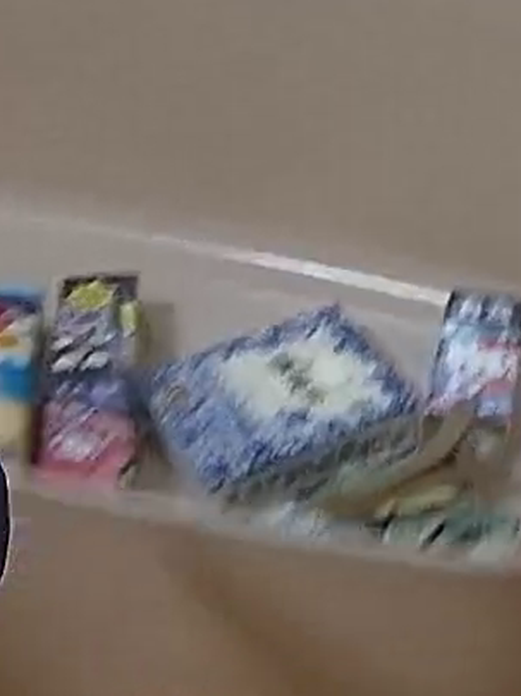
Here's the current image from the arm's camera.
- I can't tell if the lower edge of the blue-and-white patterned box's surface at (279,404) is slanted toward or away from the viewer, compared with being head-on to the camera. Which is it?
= toward
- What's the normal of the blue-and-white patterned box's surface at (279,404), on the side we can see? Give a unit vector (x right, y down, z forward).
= [-0.08, -0.70, -0.71]
